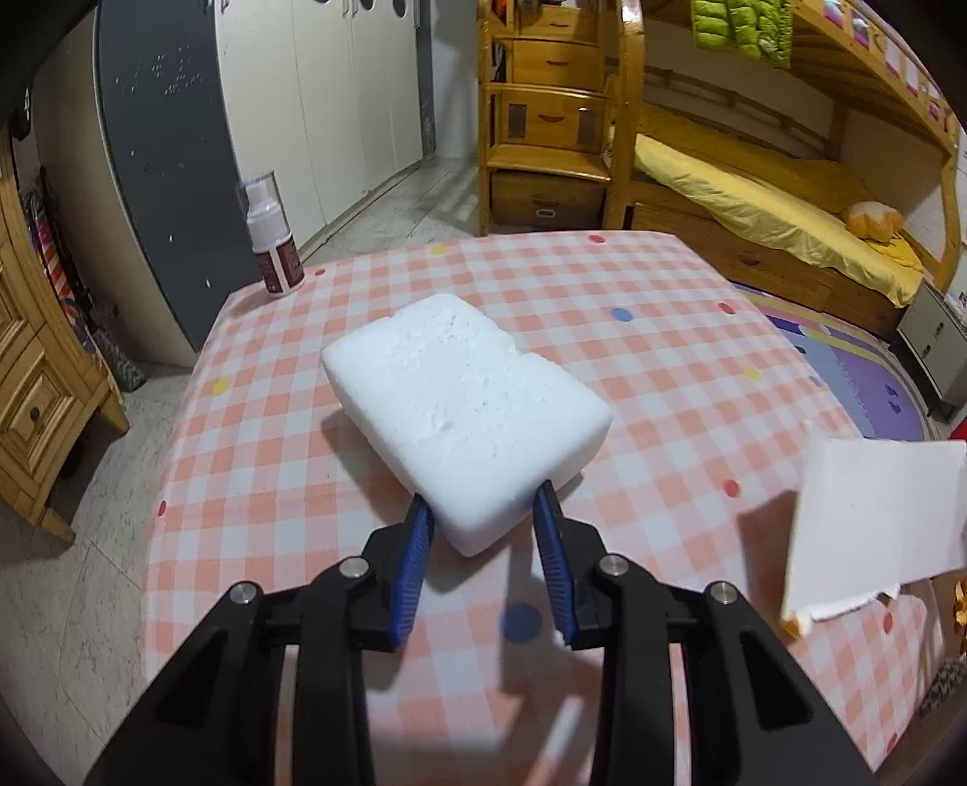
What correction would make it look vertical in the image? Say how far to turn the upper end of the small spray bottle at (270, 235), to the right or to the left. turn it 16° to the right
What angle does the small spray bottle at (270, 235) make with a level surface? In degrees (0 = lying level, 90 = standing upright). 81°
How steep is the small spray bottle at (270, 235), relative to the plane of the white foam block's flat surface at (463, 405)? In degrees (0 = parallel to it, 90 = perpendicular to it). 78°
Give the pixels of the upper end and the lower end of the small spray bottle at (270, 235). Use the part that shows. (255, 177) and (288, 293)
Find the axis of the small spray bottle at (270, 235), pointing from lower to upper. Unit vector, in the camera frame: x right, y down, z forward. (-0.08, -0.77, -0.63)
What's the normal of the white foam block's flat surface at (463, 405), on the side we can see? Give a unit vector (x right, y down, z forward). (0.01, -0.64, -0.77)
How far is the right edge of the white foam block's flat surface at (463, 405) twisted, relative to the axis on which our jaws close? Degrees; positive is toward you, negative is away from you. 0
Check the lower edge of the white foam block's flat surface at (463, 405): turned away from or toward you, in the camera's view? toward me
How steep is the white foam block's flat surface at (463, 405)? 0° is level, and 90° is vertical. 4°
